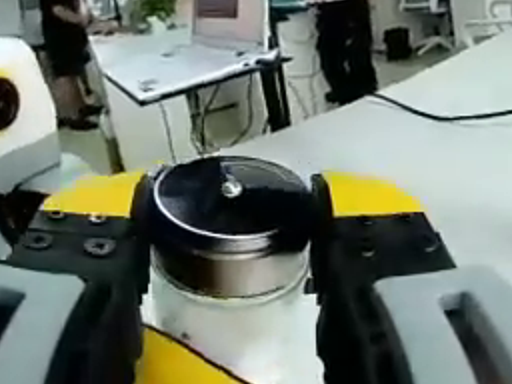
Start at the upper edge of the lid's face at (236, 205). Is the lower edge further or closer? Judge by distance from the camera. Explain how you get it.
Normal (right, down, forward): (0.09, -0.75, -0.66)
Result: closer
